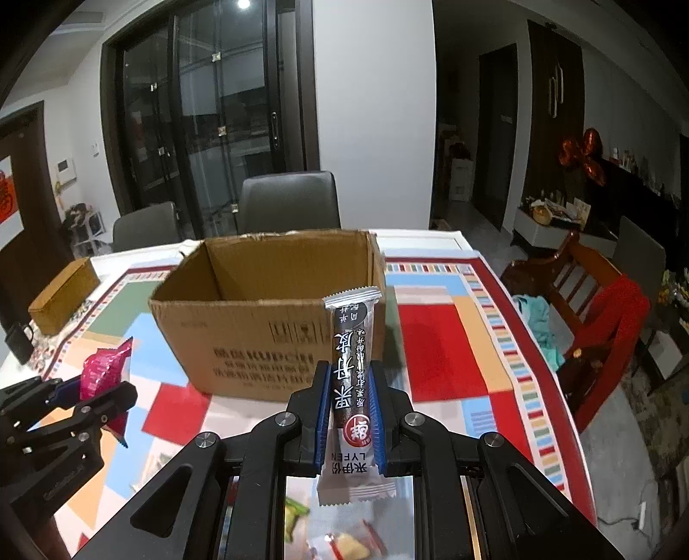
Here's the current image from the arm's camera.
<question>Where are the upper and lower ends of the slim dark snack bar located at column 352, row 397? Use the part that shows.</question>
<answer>column 353, row 287 and column 350, row 505</answer>
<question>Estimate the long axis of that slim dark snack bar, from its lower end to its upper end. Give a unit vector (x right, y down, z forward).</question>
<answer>(0.02, -0.76, 0.65)</answer>
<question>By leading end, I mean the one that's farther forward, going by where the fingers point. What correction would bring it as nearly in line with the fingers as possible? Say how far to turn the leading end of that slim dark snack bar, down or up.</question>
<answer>Turn it down by 38 deg</answer>
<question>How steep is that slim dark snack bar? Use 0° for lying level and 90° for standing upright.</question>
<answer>16 deg</answer>
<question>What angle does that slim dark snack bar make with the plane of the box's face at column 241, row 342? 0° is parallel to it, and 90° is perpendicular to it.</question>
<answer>73 deg</answer>
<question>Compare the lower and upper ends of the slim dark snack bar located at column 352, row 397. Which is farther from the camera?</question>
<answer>Upper</answer>
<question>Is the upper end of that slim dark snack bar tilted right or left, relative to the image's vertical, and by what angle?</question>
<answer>Right by 1 deg</answer>
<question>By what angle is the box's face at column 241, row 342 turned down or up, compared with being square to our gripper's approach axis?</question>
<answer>Down by 22 deg</answer>
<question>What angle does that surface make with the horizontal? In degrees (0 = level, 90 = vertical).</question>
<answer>90 deg</answer>
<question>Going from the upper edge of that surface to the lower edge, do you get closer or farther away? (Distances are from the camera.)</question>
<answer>Farther away</answer>
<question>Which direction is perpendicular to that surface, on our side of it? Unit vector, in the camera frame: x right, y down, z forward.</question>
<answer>(-0.04, 0.54, -0.84)</answer>
